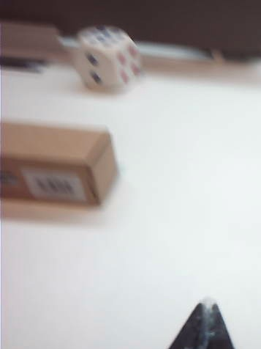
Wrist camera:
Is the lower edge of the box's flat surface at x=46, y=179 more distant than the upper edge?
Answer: Yep
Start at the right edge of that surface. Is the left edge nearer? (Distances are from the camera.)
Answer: Nope
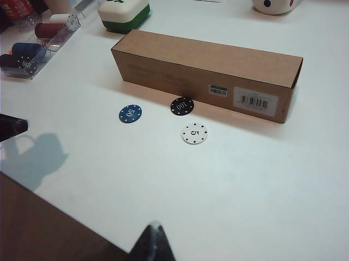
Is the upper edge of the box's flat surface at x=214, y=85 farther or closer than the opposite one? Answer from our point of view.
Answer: Closer
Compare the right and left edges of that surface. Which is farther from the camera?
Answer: The left edge
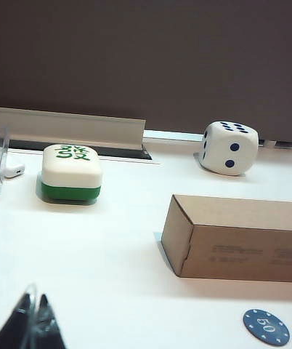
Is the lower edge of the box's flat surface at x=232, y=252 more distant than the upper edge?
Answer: Yep
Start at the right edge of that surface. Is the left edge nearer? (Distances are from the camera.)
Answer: Yep
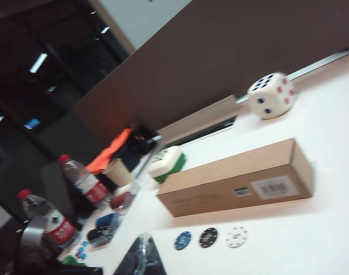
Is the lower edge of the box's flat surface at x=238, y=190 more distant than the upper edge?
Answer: Yep
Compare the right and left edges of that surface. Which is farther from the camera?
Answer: The left edge
